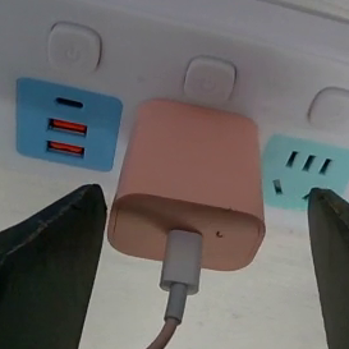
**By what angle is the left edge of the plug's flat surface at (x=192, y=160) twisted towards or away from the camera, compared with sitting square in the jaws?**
Towards by 13°.

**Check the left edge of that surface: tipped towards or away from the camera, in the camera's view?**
Towards.

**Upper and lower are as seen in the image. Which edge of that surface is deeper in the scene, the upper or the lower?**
Upper.

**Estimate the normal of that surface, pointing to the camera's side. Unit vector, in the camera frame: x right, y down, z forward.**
(0.15, -0.67, -0.72)

